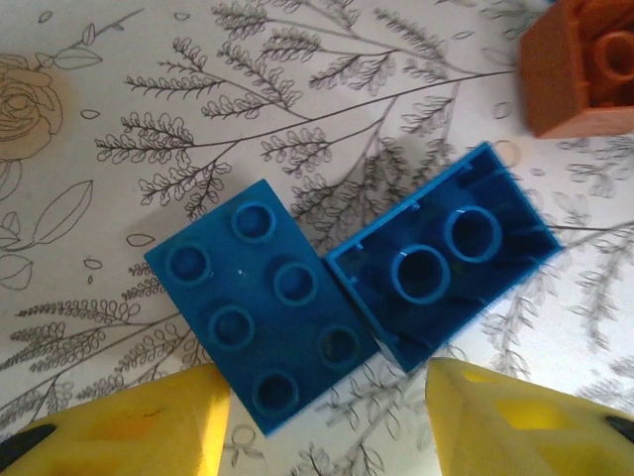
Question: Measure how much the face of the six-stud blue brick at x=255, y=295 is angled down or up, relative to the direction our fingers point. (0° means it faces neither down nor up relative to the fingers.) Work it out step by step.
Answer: Normal (right, down, forward): [0.09, -0.09, -0.99]
Fingers: [0.01, -0.43, 0.90]
Result: Up by 31 degrees.

